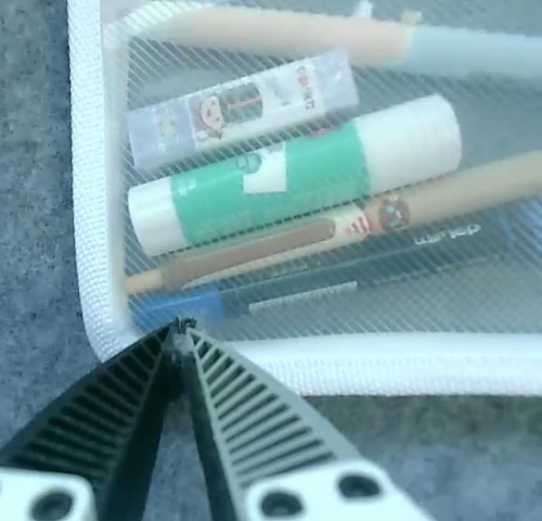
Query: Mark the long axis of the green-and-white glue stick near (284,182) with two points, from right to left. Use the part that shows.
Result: (459,129) and (133,227)
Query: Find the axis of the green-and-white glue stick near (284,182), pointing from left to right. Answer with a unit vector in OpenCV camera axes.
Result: (0.96, -0.27, -0.01)
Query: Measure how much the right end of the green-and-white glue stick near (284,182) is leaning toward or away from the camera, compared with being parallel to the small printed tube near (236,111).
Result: away by 1°
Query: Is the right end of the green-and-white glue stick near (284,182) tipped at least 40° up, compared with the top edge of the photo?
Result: no
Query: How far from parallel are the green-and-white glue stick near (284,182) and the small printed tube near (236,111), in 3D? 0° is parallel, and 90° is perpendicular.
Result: 2°
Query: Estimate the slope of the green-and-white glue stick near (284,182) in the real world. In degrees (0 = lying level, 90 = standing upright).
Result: 1°
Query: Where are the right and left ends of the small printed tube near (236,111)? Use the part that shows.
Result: (353,74) and (128,146)
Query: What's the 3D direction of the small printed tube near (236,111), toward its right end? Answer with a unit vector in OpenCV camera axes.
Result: (0.97, -0.25, -0.03)
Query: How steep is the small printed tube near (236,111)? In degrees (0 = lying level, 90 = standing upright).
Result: 0°
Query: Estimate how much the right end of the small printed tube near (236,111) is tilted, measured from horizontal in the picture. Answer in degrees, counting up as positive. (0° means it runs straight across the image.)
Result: 18
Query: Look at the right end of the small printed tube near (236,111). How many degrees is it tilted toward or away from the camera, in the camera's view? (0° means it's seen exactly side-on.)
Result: toward by 1°
